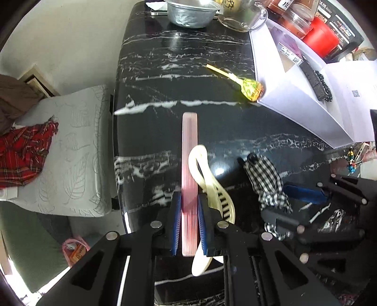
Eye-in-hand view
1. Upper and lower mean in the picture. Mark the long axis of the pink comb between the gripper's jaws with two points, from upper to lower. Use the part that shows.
(187, 112) and (189, 256)
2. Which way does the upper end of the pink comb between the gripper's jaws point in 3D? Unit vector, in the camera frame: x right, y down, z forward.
(-0.01, -0.97, 0.25)
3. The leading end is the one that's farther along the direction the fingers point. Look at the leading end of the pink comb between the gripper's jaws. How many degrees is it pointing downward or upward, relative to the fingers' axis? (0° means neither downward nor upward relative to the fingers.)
62° up
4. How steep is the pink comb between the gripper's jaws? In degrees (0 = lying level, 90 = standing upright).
3°
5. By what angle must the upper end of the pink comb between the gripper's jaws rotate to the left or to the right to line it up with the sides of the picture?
Turn it 1° right
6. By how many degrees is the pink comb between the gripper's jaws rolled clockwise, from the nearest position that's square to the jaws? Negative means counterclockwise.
-1
